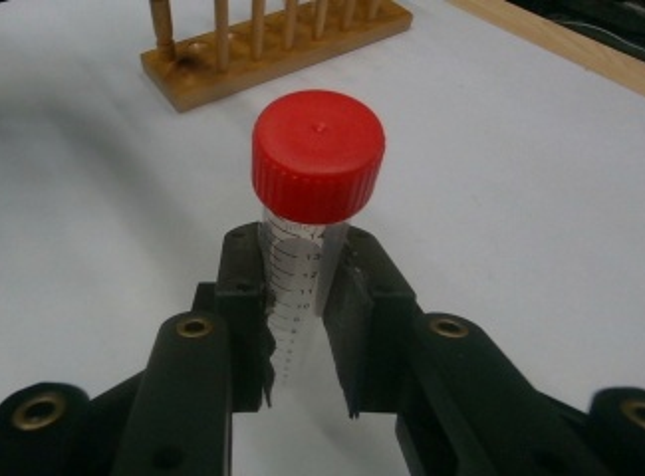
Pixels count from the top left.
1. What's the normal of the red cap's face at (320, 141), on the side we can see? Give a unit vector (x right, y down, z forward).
[0.14, -0.53, -0.84]
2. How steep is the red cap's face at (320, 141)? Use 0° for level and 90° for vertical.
4 degrees
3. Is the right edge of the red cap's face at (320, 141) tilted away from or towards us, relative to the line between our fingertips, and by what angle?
0 degrees
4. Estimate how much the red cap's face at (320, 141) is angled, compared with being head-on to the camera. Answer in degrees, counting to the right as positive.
10
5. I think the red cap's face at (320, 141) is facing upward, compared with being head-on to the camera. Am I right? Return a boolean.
true
